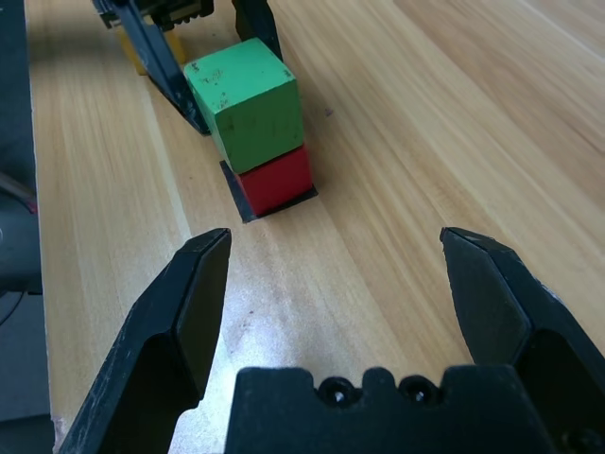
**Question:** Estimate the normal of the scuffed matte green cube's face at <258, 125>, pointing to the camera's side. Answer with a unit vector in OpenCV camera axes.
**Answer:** x=0.45, y=0.74, z=-0.50

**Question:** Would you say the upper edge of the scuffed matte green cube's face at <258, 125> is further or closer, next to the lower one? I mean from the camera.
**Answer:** Closer

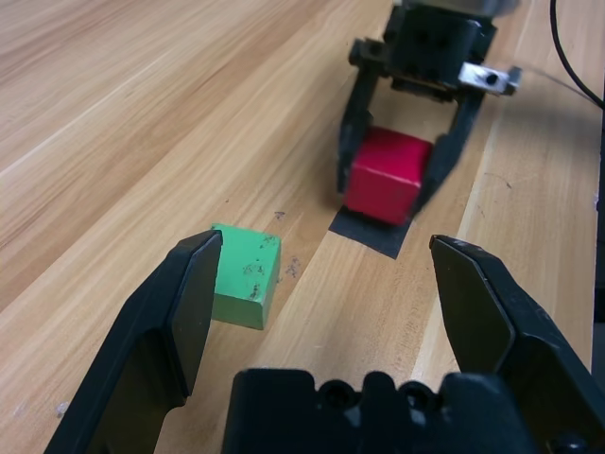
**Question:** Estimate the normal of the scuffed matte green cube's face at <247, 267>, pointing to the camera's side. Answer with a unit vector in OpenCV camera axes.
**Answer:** x=0.05, y=-0.59, z=-0.81

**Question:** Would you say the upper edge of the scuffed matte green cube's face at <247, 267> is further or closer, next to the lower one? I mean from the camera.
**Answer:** Further

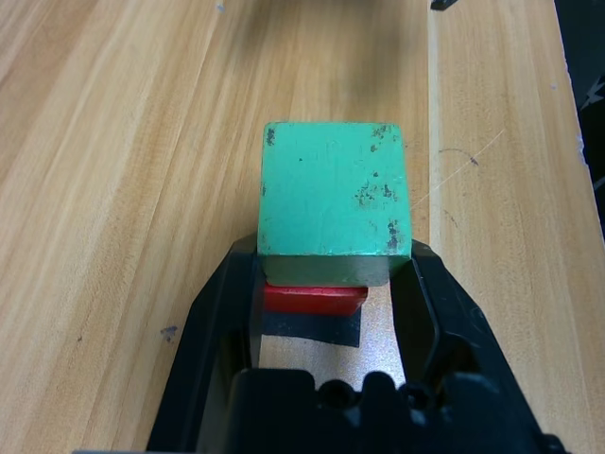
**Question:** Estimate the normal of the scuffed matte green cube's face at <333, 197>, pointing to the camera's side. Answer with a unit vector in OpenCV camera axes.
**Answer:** x=0.00, y=-0.33, z=-0.95

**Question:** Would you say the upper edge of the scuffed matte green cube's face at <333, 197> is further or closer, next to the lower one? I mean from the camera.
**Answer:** Further

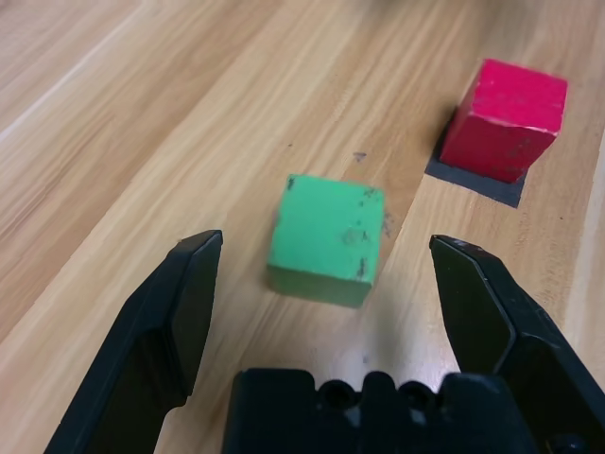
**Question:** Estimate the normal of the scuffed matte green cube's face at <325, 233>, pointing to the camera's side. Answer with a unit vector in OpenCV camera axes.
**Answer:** x=-0.04, y=-0.44, z=-0.90

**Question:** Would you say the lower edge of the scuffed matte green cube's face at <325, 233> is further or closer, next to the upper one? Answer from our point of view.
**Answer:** Closer

